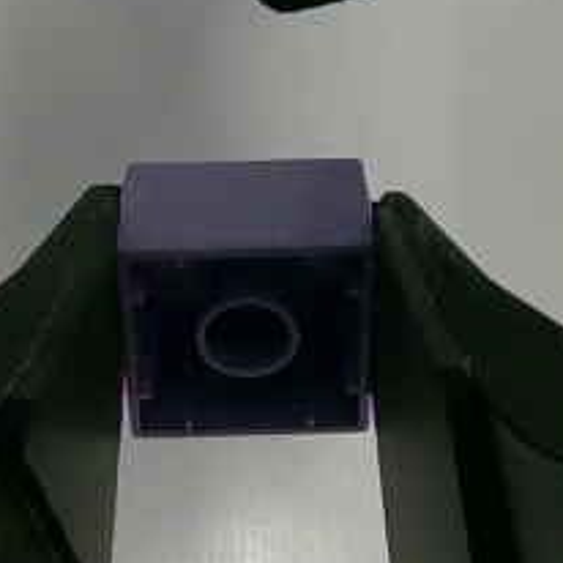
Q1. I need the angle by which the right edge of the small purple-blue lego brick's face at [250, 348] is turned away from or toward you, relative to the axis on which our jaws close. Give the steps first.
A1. Normal (right, down, forward): [0.03, 0.58, -0.82]
Line between the fingertips: [1.00, -0.01, 0.02]
Result: 1° away from me.

